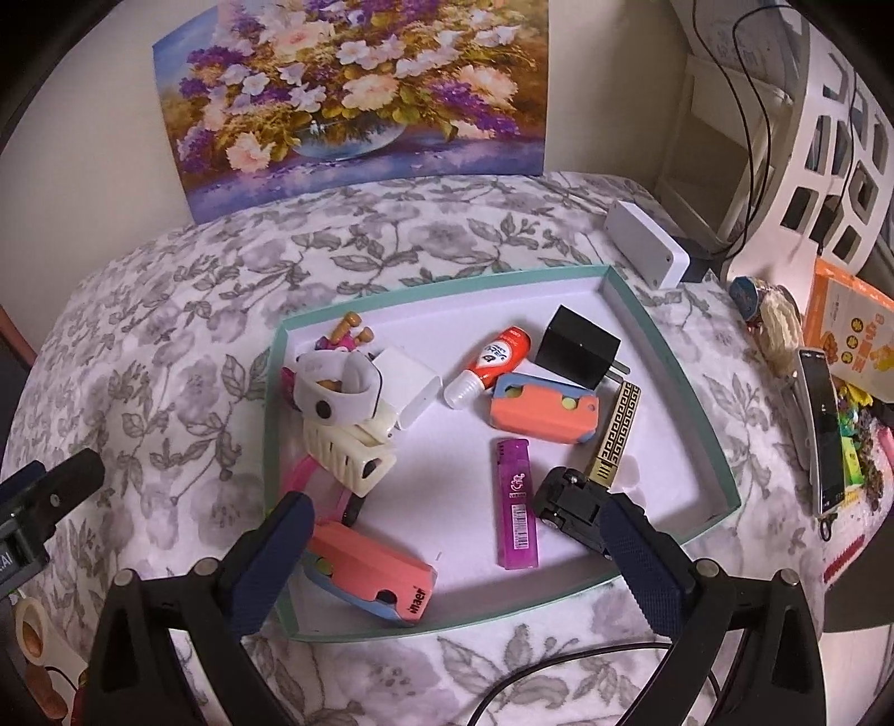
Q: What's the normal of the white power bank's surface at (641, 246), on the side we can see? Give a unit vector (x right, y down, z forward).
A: x=-0.97, y=0.13, z=-0.21
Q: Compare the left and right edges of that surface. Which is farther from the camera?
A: the left edge
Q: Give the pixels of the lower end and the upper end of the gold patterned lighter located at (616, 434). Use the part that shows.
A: (597, 485) and (632, 383)
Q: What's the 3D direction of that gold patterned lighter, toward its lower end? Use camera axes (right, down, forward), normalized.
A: x=-0.52, y=0.71, z=-0.48
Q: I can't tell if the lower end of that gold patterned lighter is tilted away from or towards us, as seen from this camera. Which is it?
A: towards
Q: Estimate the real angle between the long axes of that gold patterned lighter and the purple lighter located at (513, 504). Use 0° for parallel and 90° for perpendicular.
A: 31 deg
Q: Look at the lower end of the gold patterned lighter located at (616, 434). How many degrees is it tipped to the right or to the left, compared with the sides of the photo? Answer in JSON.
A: {"direction": "left", "degrees": 19}
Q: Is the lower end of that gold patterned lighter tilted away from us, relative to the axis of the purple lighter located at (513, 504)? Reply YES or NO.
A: NO
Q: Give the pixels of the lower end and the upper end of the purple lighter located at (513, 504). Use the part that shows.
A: (516, 570) and (508, 437)
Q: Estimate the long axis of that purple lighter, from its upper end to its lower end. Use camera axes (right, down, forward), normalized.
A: x=-0.01, y=0.83, z=-0.56
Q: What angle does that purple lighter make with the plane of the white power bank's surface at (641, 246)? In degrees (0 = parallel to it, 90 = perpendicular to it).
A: 13 deg
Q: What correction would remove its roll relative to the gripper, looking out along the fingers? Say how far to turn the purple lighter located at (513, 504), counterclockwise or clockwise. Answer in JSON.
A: {"turn": "none", "degrees": 0}
